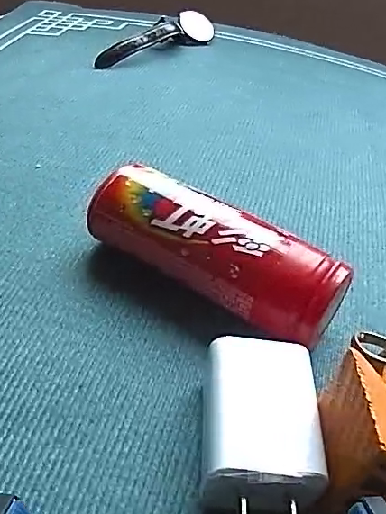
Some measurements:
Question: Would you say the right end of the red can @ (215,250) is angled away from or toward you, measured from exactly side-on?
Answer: Toward

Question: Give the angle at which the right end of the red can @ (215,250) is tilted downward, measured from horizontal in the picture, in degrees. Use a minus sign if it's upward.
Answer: 28

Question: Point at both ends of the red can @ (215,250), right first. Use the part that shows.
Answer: (334,316) and (95,189)

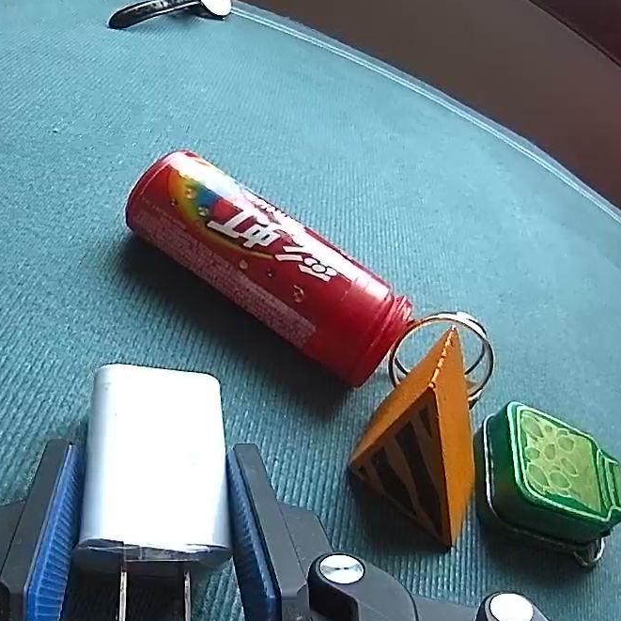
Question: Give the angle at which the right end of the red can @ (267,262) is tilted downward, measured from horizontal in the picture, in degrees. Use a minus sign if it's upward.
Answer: 36

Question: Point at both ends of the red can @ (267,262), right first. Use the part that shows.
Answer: (389,355) and (142,173)

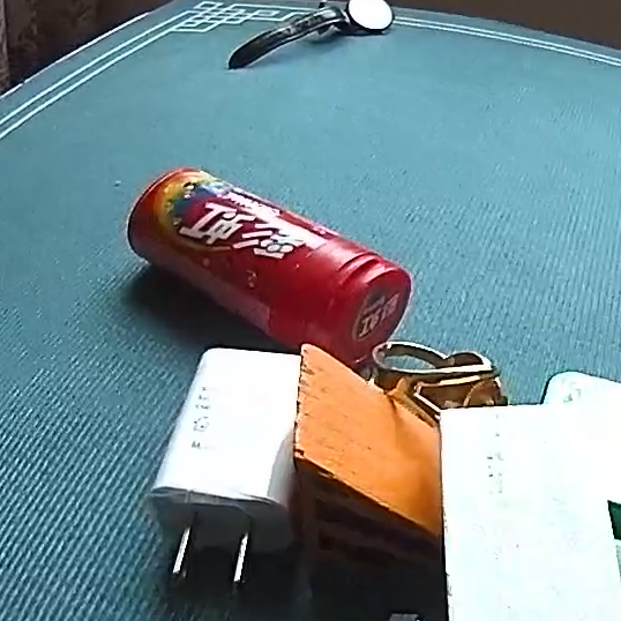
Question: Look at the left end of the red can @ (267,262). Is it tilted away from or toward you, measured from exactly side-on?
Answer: Away

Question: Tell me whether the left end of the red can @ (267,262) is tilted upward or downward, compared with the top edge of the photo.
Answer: Up

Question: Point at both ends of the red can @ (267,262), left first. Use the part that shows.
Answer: (136,198) and (398,328)

